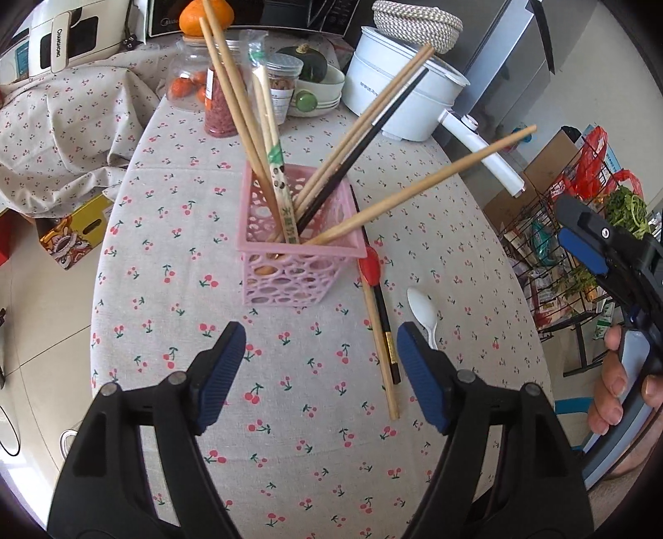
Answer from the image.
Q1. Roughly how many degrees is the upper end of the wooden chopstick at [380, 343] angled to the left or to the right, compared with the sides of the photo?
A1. Left by 12°

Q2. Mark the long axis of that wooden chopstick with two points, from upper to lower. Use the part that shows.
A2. [361, 267] and [395, 419]

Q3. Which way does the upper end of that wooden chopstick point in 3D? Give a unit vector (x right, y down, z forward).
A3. x=-0.18, y=-0.88, z=0.43

